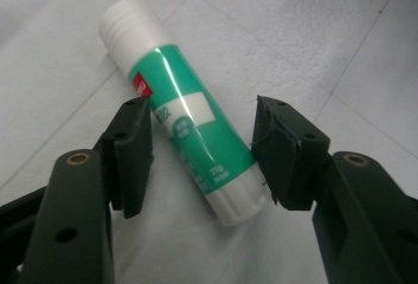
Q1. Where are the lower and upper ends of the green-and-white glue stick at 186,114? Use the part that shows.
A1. 251,216 and 115,3

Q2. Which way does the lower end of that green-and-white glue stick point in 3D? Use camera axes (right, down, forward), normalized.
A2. x=0.54, y=0.84, z=-0.07

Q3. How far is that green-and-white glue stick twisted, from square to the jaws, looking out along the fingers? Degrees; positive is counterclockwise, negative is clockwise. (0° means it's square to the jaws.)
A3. 35

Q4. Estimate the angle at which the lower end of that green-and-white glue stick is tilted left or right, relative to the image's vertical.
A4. Right by 33°

